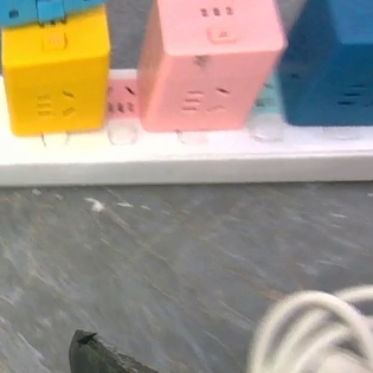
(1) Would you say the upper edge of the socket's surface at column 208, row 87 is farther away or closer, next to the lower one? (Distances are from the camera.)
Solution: closer
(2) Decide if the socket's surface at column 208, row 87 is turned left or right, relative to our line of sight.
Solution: right
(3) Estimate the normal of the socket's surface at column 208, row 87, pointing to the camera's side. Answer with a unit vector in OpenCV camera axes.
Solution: (0.14, 0.81, -0.57)
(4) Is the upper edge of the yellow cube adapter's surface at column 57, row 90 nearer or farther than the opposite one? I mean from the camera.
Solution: nearer
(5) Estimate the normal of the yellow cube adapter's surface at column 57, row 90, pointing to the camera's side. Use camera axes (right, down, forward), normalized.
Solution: (0.18, 0.81, -0.56)
